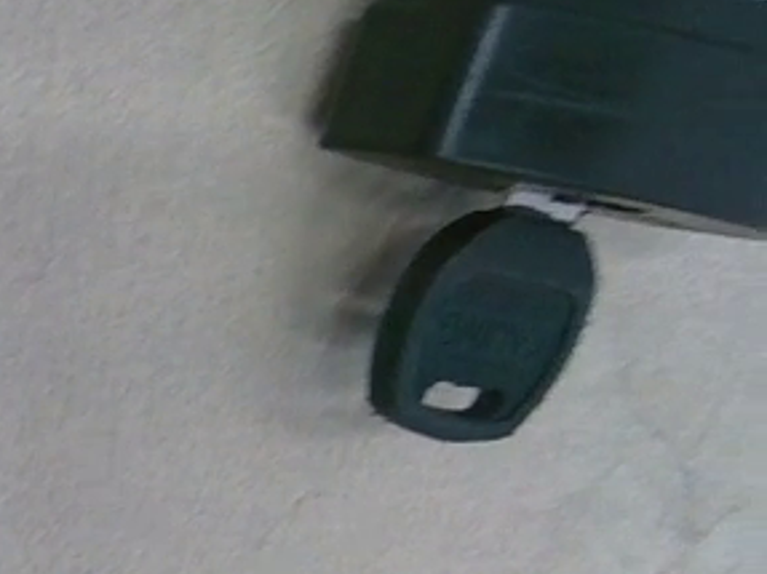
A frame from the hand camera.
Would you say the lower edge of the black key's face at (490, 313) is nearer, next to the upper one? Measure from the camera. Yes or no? no
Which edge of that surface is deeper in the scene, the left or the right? the right edge
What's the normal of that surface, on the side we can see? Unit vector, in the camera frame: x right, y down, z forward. x=0.64, y=0.26, z=-0.72
